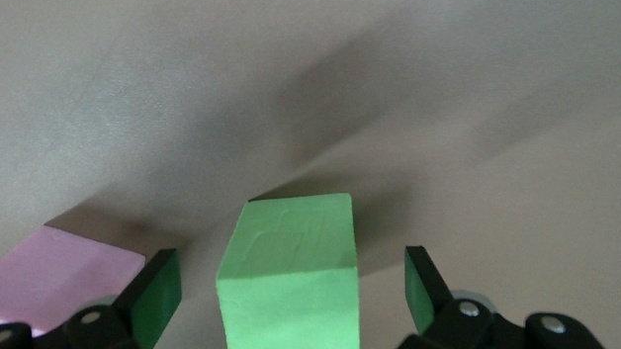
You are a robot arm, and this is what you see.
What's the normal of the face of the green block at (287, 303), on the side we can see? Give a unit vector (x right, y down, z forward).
(-0.04, 0.41, -0.91)

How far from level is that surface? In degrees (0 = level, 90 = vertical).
4 deg

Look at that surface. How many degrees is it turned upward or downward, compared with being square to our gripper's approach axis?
9 deg downward

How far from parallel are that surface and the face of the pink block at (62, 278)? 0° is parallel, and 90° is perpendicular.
86 deg

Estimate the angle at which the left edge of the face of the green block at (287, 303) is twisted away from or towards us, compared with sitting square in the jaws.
2 deg away from us

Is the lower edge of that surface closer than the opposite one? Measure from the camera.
No

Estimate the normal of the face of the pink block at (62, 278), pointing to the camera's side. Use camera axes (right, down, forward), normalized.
(0.33, -0.82, -0.47)

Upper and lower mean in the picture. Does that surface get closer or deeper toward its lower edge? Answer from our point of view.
Closer

